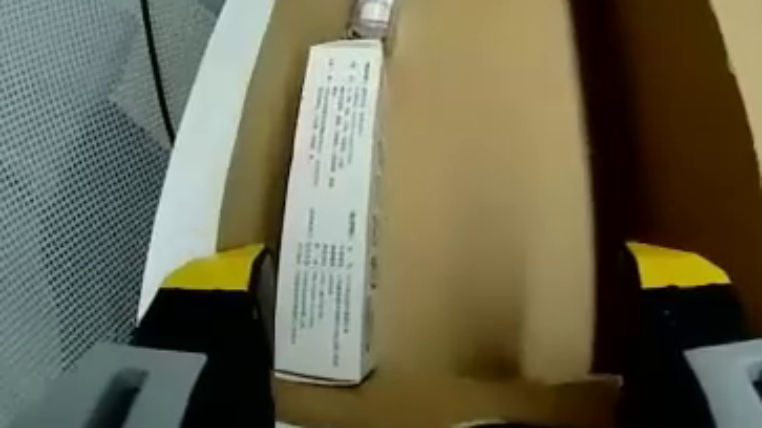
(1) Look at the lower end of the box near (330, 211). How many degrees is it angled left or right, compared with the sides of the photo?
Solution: 4 degrees left
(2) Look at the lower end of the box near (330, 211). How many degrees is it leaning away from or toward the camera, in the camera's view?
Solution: 12 degrees toward
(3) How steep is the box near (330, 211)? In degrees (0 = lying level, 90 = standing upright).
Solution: 1 degree
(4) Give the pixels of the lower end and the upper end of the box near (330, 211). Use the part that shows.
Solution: (324, 382) and (347, 38)
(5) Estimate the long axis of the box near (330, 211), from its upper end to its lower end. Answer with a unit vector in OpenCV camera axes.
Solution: (-0.04, 0.98, -0.19)
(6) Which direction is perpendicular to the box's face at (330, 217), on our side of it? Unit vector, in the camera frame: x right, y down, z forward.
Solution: (-0.15, -0.20, -0.97)
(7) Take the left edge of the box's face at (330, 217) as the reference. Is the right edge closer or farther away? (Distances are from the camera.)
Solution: Closer
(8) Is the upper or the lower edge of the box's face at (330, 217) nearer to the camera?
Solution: Lower
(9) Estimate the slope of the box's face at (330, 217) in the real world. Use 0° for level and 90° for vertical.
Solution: 1 degree
